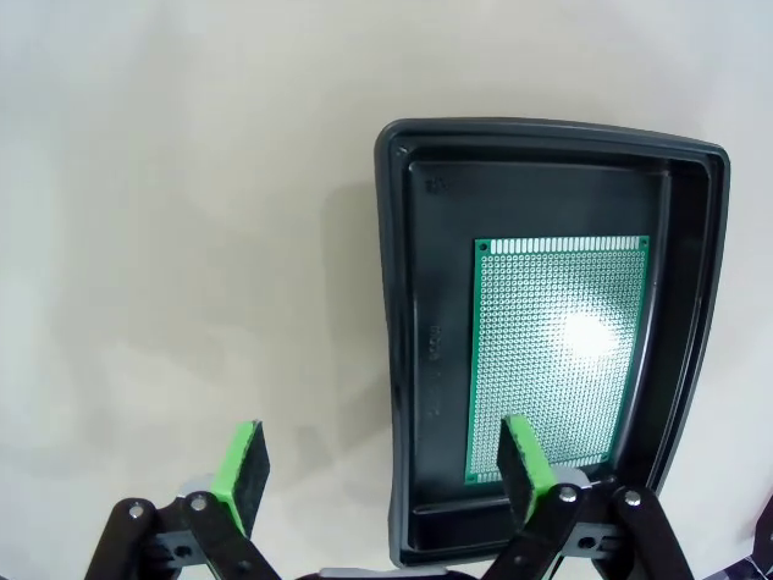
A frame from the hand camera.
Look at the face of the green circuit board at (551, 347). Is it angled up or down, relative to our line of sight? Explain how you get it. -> Normal (right, down, forward): (0.05, 0.31, -0.95)
Result: Down
